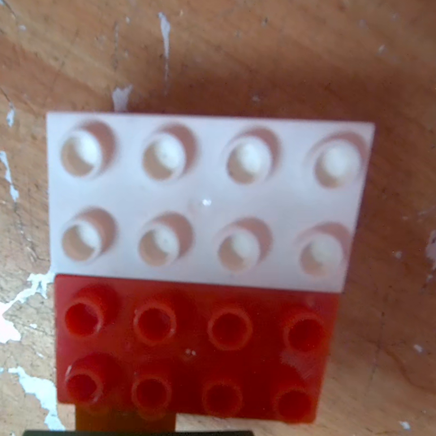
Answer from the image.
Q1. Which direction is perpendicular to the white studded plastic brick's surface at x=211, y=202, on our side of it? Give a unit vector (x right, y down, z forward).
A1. [0.16, 0.06, -0.99]

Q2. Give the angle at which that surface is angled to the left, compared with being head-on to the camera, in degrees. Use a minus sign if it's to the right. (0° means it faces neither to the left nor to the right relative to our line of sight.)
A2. -8

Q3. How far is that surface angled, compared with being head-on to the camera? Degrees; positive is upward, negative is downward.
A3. -1

